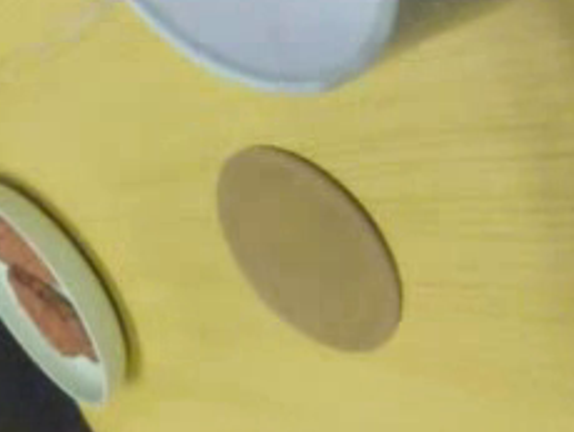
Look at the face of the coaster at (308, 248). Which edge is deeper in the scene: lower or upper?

lower

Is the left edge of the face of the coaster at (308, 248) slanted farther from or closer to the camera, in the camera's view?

farther

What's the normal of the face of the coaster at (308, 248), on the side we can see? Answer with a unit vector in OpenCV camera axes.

[-0.68, 0.48, -0.55]

